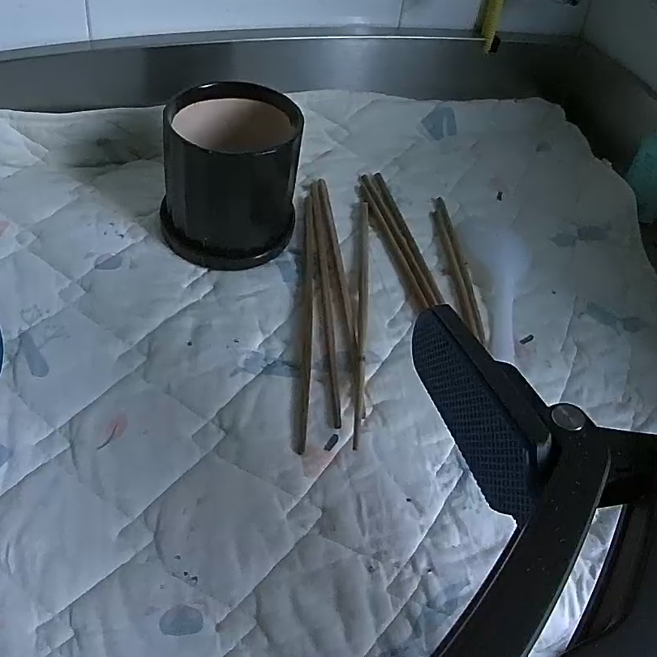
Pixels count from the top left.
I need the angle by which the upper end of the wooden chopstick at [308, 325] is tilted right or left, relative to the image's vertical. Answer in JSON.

{"direction": "right", "degrees": 2}

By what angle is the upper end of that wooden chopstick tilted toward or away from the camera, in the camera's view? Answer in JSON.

{"direction": "away", "degrees": 37}

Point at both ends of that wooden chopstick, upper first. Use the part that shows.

[309, 195] and [302, 455]

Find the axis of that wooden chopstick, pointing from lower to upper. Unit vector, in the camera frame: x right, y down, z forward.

(-0.01, -0.83, 0.55)

